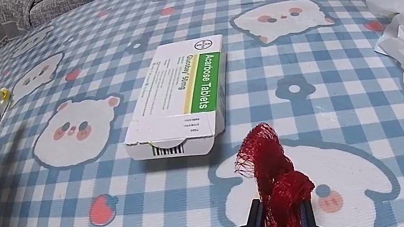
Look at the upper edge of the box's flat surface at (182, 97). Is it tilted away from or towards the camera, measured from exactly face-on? Away
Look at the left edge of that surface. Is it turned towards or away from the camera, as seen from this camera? Away
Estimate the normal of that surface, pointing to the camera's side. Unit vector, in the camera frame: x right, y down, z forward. x=-0.24, y=-0.66, z=-0.71
